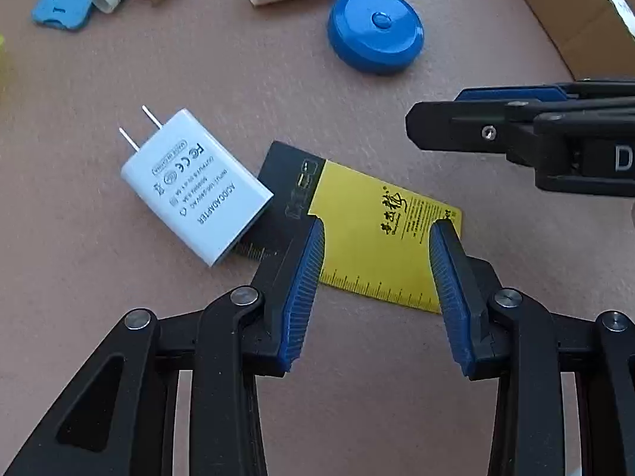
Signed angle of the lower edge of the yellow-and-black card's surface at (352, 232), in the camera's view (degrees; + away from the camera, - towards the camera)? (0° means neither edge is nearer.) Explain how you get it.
Normal (right, down, forward): (0.20, -0.07, -0.98)
Result: -5

